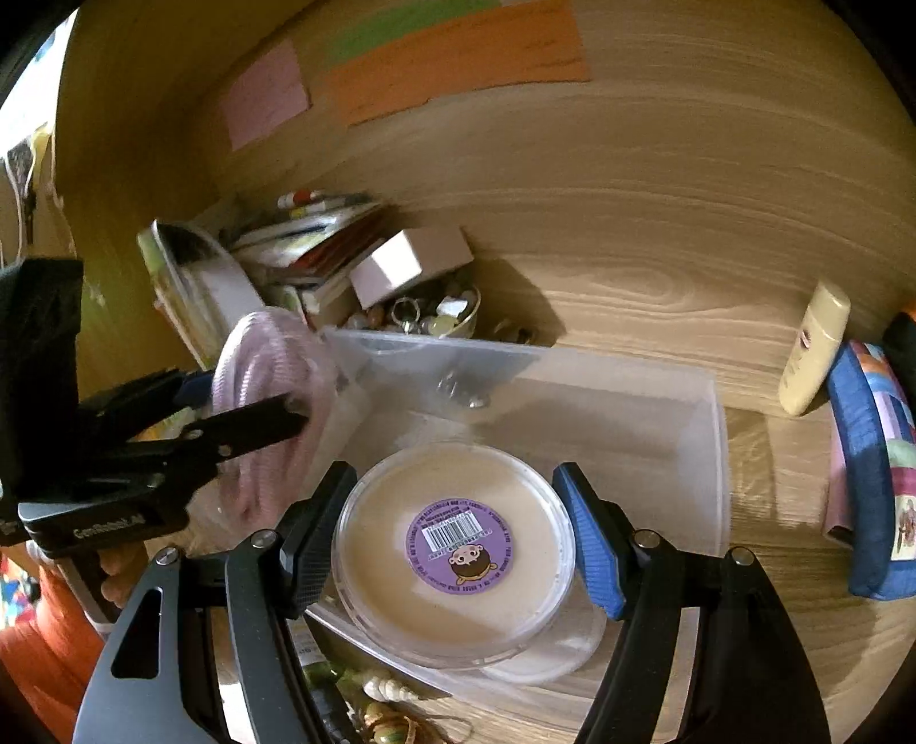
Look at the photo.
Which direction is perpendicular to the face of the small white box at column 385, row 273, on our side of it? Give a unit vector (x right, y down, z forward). (-0.52, 0.41, -0.75)
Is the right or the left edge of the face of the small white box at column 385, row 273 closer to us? Right.
